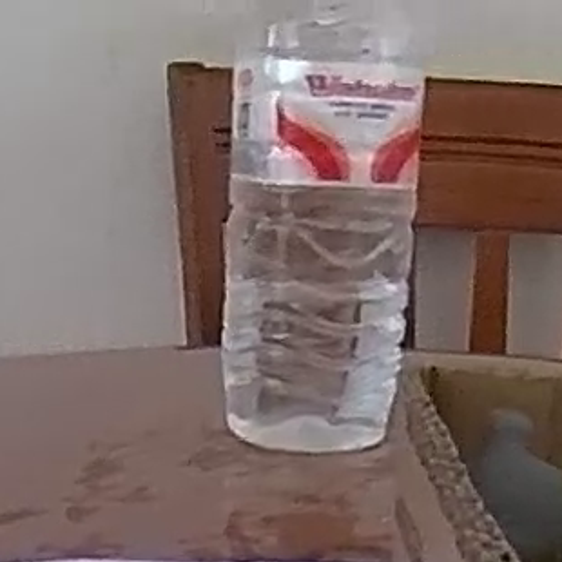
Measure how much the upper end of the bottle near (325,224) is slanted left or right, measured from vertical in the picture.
4 degrees right

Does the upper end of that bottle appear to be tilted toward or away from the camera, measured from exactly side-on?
toward

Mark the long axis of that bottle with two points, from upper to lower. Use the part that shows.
(341,1) and (308,452)

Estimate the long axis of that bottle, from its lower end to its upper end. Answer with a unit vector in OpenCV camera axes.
[0.05, -0.98, -0.19]

